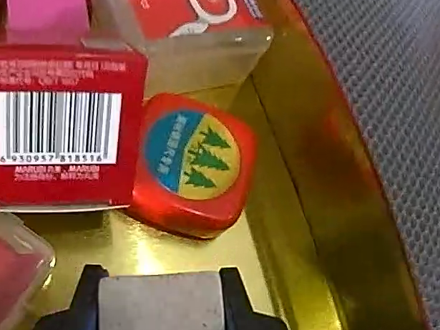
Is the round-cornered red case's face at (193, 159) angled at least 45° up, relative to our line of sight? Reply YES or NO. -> NO
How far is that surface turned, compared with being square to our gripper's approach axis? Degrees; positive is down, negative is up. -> -38
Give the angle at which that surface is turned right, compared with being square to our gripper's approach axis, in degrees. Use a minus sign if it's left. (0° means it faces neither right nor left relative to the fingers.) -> 16
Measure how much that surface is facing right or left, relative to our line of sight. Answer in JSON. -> {"direction": "right", "degrees": 19}
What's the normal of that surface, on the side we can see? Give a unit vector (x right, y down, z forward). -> (0.35, -0.36, -0.86)
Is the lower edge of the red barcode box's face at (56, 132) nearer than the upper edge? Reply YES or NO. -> NO
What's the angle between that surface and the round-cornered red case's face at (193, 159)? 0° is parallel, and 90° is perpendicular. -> 43°
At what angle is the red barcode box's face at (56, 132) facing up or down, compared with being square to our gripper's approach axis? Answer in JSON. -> {"direction": "down", "degrees": 6}
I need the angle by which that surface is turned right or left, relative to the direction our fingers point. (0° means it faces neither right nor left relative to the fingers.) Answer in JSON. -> {"direction": "right", "degrees": 17}
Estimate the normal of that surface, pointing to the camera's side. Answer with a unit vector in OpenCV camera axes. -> (0.42, 0.36, -0.83)
